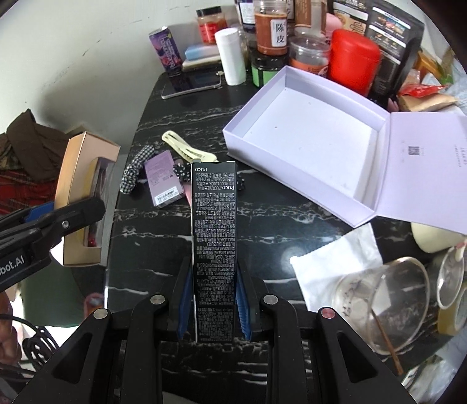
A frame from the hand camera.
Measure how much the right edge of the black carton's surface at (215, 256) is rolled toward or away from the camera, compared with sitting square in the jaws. Toward by 5 degrees.
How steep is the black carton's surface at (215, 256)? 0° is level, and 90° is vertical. 20 degrees.
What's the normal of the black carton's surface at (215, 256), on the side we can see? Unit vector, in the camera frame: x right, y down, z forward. x=0.02, y=-0.06, z=-1.00
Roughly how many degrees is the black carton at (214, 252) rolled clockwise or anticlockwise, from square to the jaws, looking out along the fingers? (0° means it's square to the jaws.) Anticlockwise by 1 degree.
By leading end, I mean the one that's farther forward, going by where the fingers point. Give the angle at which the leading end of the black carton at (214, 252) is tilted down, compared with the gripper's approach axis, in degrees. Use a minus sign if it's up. -75
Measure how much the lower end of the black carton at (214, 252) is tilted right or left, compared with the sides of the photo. Right by 1 degree.
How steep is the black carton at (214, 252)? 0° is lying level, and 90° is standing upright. 18 degrees.
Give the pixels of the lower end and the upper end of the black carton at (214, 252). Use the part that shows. (215, 343) and (213, 161)
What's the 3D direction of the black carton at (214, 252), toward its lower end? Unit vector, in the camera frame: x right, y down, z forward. x=0.01, y=1.00, z=-0.06
